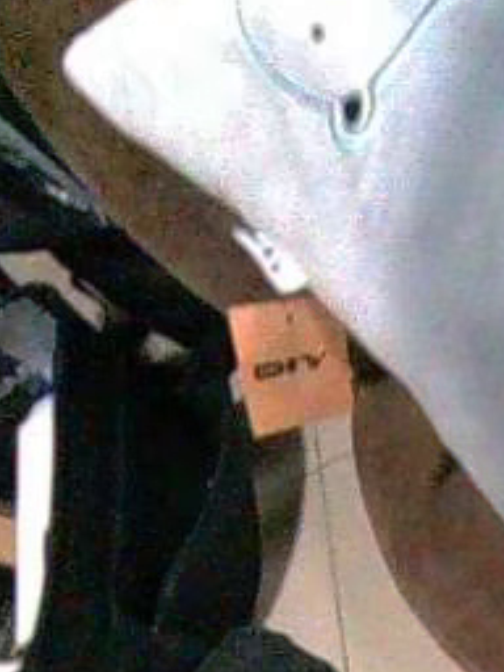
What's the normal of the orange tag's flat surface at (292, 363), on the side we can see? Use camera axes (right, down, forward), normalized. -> (0.15, 0.16, -0.98)
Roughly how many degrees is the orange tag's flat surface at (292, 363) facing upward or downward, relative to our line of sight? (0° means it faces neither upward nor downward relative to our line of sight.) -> 11 degrees down
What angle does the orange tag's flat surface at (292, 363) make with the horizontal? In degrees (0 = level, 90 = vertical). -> 64 degrees
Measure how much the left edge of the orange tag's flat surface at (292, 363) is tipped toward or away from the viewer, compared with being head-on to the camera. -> 11 degrees toward
